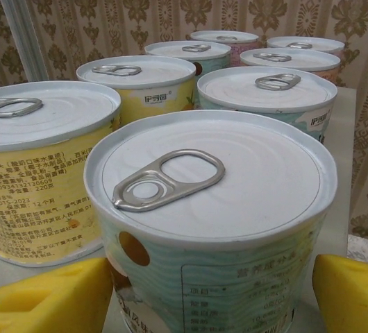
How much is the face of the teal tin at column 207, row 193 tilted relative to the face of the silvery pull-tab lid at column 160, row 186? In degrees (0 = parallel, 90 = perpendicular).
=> 1°
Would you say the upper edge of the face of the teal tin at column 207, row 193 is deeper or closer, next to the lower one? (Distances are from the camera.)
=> Deeper
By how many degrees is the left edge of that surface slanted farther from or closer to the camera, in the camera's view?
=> 0°
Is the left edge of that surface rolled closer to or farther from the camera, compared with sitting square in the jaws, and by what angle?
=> Closer by 1°
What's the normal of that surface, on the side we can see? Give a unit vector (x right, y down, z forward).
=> x=-0.04, y=-0.84, z=-0.54
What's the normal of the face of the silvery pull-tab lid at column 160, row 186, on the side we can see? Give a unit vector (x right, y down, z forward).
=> x=-0.04, y=-0.85, z=-0.52
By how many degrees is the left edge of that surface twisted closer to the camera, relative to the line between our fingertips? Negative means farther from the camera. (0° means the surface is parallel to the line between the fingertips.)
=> 2
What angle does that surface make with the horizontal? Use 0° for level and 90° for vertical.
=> 2°
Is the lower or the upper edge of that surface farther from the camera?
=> Upper
